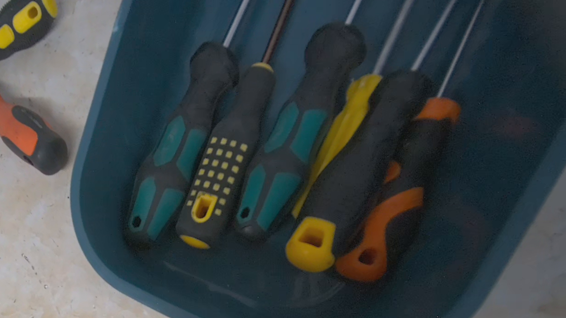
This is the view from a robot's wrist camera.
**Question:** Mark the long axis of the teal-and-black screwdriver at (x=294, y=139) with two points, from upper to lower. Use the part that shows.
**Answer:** (x=362, y=0) and (x=247, y=238)

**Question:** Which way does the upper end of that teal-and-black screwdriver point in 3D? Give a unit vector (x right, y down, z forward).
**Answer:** x=0.36, y=-0.85, z=0.39

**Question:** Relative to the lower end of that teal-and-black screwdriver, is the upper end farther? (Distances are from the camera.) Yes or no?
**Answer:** yes

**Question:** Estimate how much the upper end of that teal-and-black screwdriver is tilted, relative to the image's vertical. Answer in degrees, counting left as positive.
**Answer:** -26

